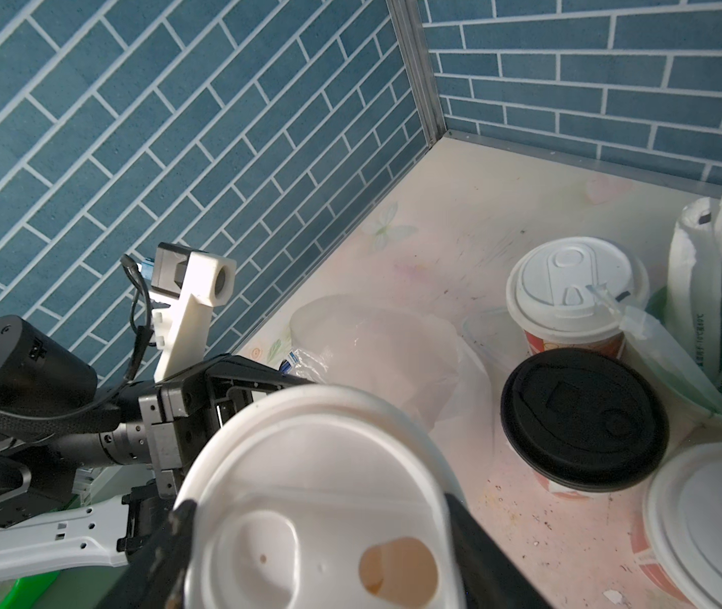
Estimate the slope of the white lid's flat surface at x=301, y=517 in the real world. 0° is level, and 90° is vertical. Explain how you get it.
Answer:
Normal (right, down, forward): x=0.10, y=-0.43, z=-0.89
Up: x=-0.38, y=-0.53, z=-0.76
Result: 30°.
